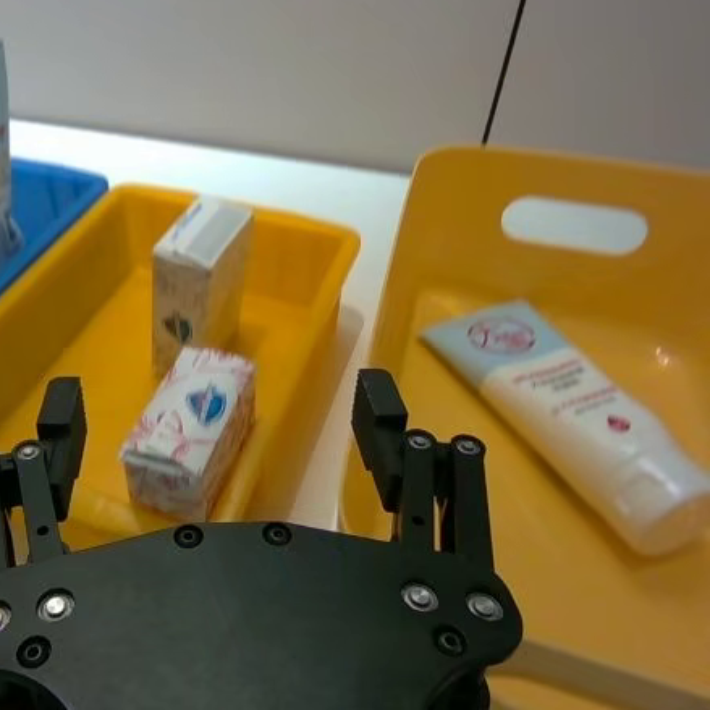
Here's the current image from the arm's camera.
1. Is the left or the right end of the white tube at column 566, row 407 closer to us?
Right
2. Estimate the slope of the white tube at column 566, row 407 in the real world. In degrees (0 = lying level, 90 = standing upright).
8 deg
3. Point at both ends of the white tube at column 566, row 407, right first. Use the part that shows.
column 698, row 536 and column 459, row 301
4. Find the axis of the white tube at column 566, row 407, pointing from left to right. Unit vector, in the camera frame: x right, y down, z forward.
[0.39, 0.59, -0.70]
